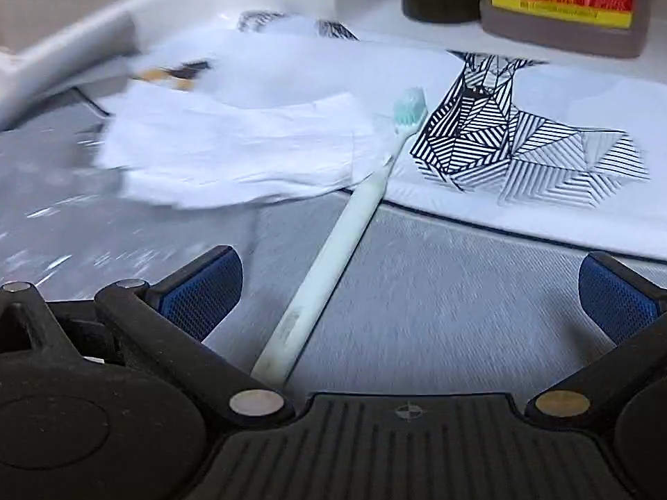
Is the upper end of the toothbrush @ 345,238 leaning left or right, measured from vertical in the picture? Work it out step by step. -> Ends: upper 427,92; lower 264,382
Result: right
